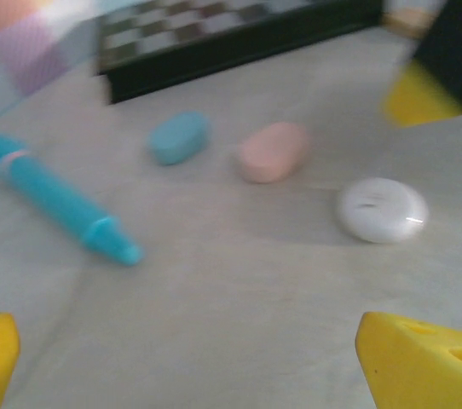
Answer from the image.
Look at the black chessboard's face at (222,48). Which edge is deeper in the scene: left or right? Right.
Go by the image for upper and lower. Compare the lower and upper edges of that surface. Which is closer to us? Upper.
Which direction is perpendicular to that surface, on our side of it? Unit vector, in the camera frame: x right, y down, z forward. (0.23, 0.68, -0.70)
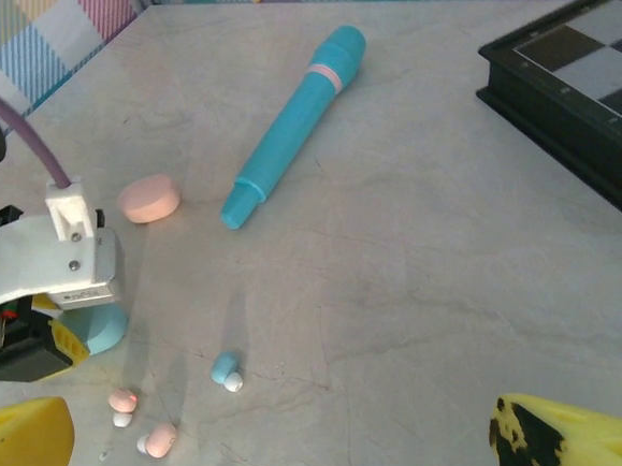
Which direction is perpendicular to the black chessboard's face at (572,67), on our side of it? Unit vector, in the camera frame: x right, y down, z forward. (-0.26, -0.59, -0.77)
